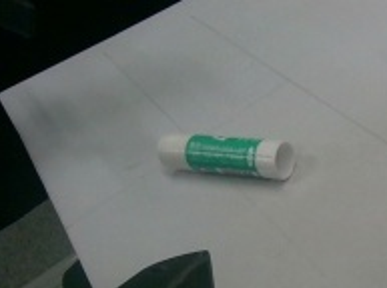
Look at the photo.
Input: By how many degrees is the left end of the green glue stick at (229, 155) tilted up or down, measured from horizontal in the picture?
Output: 5 degrees up.
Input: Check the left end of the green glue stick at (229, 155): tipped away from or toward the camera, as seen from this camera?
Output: Away from the camera.
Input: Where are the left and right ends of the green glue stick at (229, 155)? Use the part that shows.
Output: (159, 149) and (294, 161)
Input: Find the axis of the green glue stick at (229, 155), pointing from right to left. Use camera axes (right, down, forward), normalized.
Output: (-0.74, -0.03, 0.67)
